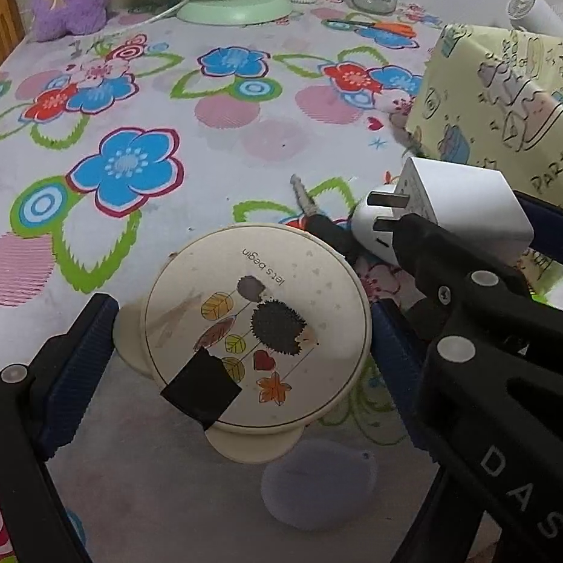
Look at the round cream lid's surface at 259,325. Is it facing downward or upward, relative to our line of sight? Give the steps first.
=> Normal (right, down, forward): x=0.10, y=-0.46, z=-0.88
Result: up
